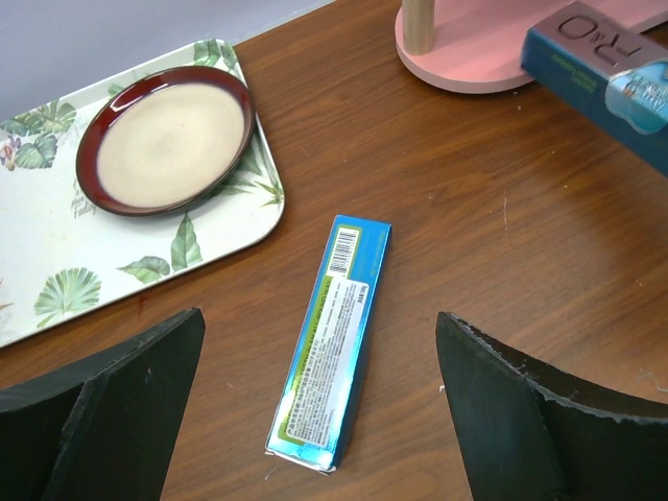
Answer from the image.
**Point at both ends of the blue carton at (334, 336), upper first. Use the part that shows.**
(359, 217) and (305, 468)

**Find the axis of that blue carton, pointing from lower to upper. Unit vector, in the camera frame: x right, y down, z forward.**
x=0.21, y=-0.90, z=0.37

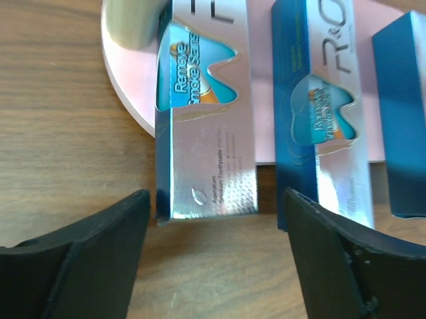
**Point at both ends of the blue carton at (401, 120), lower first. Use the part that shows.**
(407, 218) and (395, 16)

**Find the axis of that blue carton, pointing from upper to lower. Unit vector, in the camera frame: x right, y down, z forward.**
x=-0.04, y=0.99, z=-0.15

